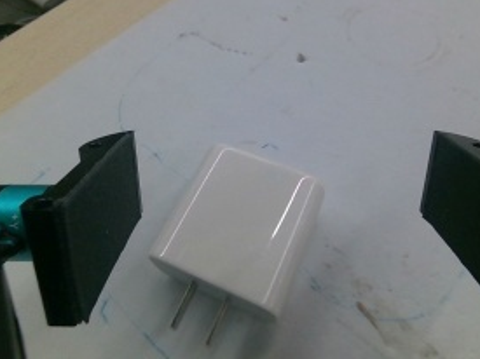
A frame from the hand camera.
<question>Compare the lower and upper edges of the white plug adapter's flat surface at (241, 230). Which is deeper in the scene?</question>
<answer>Upper</answer>
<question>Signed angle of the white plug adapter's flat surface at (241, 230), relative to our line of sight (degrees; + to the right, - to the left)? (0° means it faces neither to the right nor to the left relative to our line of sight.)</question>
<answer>-3</answer>
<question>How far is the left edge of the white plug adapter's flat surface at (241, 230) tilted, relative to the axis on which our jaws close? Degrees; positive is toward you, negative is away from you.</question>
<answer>-2</answer>
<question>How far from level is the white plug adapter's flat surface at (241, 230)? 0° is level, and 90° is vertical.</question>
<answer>2 deg</answer>
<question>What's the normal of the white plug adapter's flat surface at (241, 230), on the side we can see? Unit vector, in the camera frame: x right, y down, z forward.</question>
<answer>[-0.05, -0.44, -0.90]</answer>
